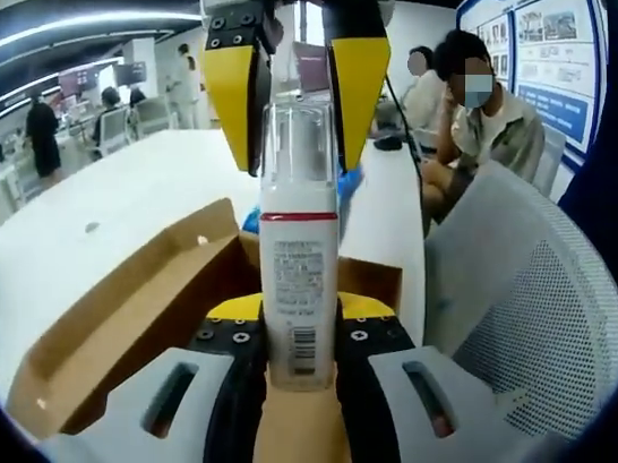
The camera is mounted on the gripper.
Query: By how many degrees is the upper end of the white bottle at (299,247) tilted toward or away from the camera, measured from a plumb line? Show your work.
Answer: Ends: upper (295,102); lower (304,389)
Axis, lower to upper (right, down, forward): (-0.03, -0.99, -0.12)
Up: (-0.01, -0.78, -0.63)
Result: away from the camera by 32 deg
